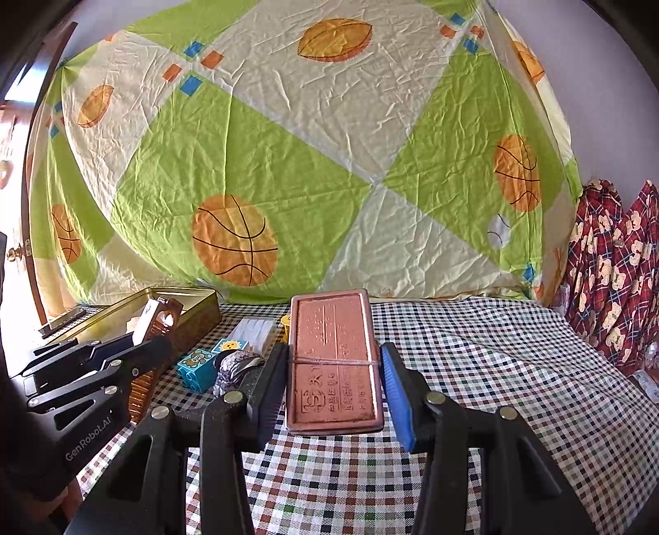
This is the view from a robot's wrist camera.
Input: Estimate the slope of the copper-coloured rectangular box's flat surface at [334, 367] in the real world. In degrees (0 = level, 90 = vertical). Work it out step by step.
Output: Normal (right, down, forward): (-0.12, -0.67, -0.73)
Up: (-0.03, -0.96, -0.26)
Result: 32°.
